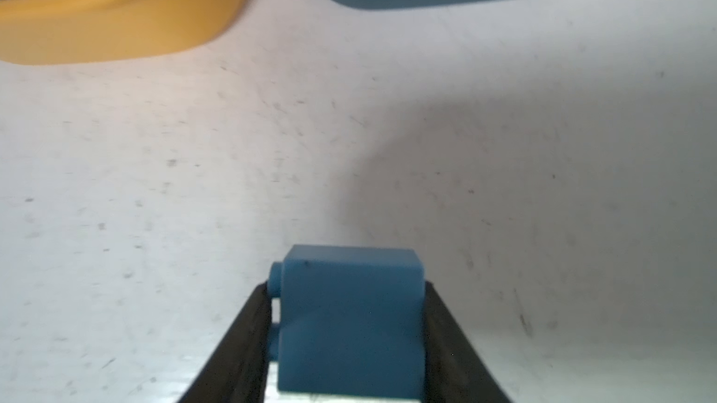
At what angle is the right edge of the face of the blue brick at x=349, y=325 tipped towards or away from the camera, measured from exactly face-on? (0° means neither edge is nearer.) towards the camera by 2°
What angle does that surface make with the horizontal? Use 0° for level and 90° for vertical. 2°
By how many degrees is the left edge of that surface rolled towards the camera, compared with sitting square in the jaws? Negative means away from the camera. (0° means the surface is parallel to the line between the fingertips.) -3
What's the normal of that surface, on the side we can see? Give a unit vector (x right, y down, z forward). [0.00, 0.07, -1.00]
